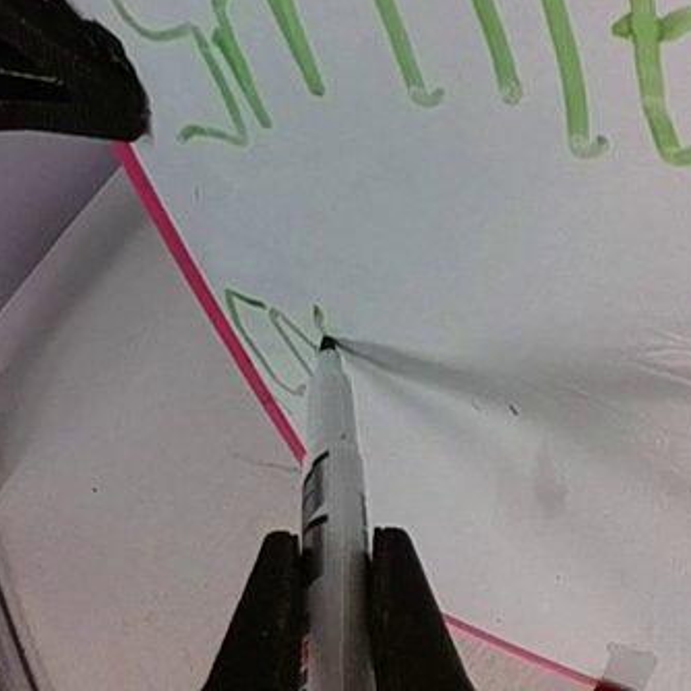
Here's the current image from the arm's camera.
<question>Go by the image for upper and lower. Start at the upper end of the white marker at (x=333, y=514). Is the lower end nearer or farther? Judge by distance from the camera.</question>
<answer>Nearer</answer>
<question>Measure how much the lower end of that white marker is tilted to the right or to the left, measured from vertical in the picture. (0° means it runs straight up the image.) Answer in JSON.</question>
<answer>{"direction": "right", "degrees": 2}</answer>
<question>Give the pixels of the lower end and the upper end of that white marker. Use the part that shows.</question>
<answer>(x=340, y=690) and (x=327, y=338)</answer>
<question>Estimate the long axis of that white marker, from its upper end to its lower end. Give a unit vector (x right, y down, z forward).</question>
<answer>[0.04, 0.49, -0.87]</answer>
